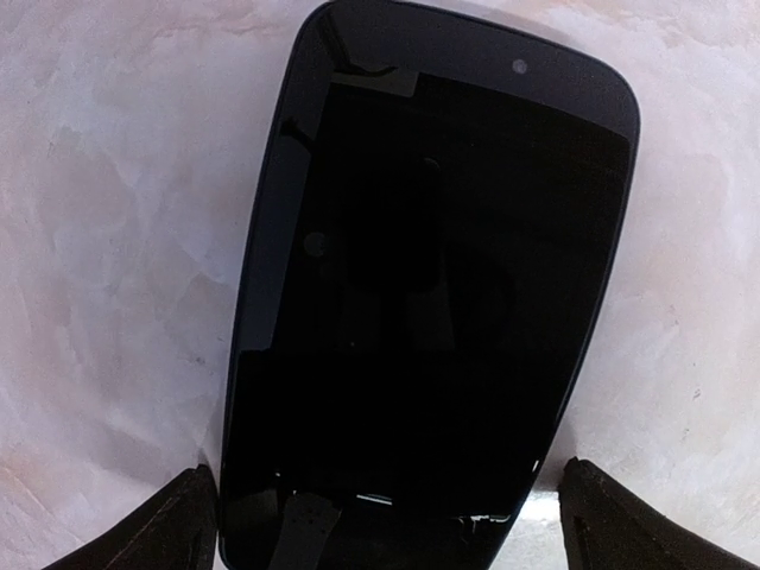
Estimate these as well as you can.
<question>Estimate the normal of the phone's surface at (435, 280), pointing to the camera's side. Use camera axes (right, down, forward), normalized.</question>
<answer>x=-0.01, y=0.17, z=-0.99</answer>
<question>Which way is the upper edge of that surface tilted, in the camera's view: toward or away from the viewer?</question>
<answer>Toward</answer>
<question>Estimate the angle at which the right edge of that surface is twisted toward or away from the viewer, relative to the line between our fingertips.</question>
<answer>0 degrees</answer>
